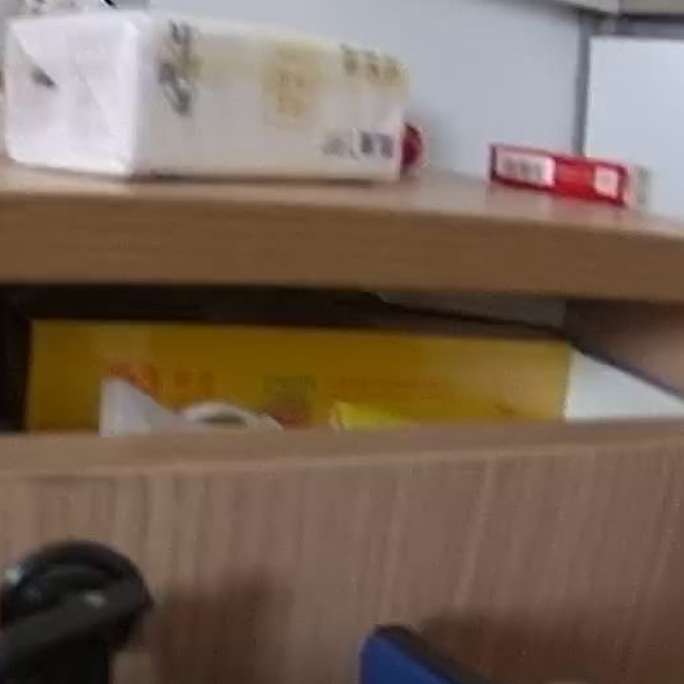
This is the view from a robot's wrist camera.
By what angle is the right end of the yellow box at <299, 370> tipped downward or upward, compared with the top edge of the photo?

4 degrees downward

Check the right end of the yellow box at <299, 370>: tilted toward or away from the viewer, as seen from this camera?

Away from the viewer

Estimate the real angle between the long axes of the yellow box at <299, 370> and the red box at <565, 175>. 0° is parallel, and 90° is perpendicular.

68 degrees

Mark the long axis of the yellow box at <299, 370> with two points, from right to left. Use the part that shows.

<569, 390> and <27, 353>

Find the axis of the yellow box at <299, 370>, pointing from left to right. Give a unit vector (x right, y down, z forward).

x=0.83, y=0.07, z=0.55

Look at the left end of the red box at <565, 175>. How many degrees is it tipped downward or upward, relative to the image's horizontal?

11 degrees upward

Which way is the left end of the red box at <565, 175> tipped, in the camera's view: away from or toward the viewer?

Away from the viewer

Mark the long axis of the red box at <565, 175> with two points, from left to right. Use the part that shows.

<489, 162> and <640, 190>

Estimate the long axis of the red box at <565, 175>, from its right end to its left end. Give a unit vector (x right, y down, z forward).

x=-0.80, y=-0.24, z=0.55

